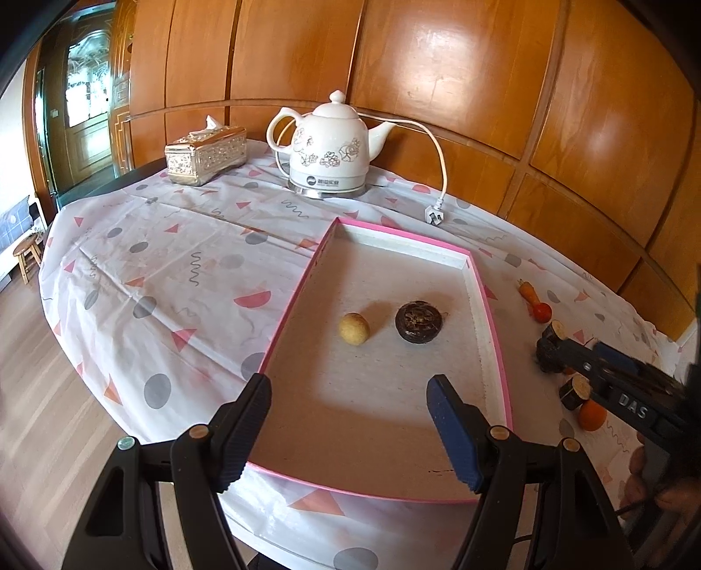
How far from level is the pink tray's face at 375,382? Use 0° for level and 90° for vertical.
1 deg.
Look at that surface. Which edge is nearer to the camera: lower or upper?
Lower.
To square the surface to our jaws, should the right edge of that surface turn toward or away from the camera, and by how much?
Turn it toward the camera by 8 deg.
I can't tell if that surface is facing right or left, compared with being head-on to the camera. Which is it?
Right.
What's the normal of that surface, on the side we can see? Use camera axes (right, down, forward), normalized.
(0.15, -0.74, -0.65)
